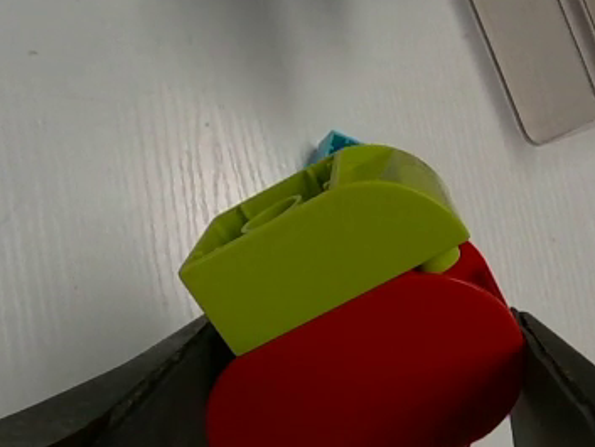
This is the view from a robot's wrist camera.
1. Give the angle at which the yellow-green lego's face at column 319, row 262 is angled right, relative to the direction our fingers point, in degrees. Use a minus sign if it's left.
6
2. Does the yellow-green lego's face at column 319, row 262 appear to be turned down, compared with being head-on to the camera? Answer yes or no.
yes
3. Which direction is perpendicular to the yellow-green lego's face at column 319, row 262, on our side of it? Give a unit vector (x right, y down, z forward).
(-0.06, 0.31, -0.95)
